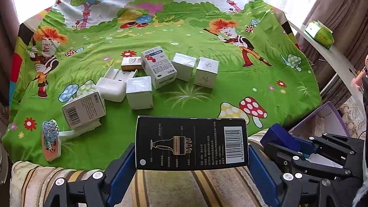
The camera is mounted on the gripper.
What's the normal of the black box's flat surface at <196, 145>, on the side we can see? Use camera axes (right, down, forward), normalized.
(0.11, -0.37, -0.92)
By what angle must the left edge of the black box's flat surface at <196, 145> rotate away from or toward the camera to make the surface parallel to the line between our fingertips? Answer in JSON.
{"turn": "away", "degrees": 8}
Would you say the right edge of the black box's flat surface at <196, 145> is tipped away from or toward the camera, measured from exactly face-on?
Away
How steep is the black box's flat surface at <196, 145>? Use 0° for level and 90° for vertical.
15°
